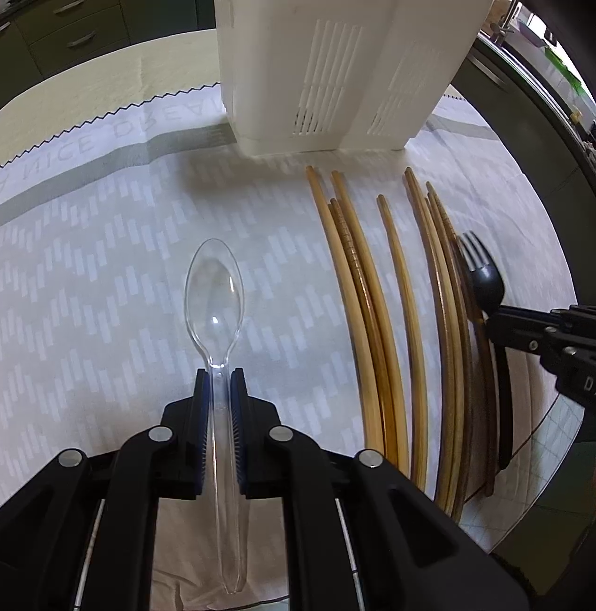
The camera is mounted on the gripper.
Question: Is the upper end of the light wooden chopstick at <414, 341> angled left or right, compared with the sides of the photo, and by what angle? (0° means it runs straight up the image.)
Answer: left by 7 degrees

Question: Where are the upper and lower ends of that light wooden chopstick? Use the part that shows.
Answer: <379, 195> and <416, 490>

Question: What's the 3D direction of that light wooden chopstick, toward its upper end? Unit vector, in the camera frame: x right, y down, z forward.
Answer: (-0.12, -0.97, 0.23)

